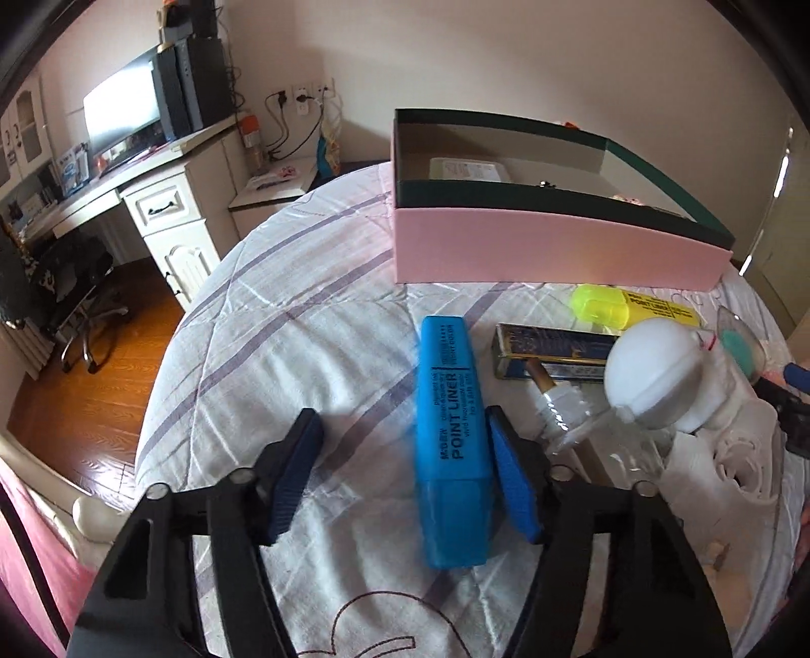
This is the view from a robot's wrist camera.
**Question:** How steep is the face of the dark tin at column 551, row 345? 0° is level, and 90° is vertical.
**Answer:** 1 deg.

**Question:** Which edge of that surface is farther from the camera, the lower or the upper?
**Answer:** Upper.

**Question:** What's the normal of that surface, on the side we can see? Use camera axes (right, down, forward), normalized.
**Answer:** x=0.01, y=-0.66, z=-0.75

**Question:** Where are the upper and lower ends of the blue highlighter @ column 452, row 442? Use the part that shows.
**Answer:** column 439, row 314 and column 460, row 568

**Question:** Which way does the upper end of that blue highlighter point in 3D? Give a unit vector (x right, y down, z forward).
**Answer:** x=-0.01, y=-0.73, z=0.68

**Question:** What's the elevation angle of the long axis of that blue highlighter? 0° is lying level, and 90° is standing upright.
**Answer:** 1 deg.

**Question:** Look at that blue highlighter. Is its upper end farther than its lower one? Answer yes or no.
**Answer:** Yes.

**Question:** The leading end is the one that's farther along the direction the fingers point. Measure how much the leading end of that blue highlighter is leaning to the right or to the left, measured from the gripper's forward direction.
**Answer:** 0 deg.

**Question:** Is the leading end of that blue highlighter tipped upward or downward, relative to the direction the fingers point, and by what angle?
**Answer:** 33 deg up.

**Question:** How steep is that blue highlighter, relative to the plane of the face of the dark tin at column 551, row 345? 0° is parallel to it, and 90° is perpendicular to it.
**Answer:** 2 deg.

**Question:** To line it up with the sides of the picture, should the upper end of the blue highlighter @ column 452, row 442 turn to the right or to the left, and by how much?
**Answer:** Turn it 5 deg right.

